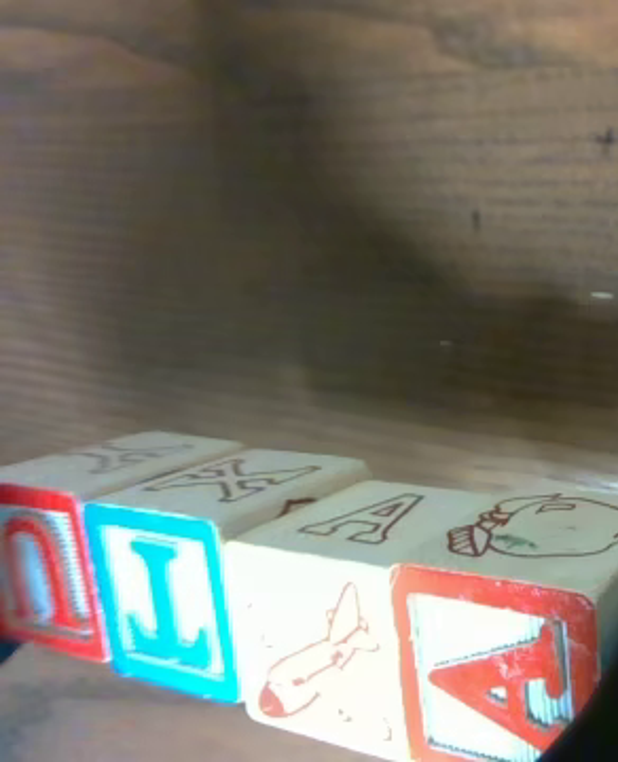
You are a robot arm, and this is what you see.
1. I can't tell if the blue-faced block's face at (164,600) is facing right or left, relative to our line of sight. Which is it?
Left.
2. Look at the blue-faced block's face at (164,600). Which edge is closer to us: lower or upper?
The upper edge.
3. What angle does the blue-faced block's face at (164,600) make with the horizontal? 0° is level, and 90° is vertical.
5 deg.
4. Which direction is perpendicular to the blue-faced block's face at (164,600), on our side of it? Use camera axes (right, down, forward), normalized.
[-0.73, 0.14, -0.67]
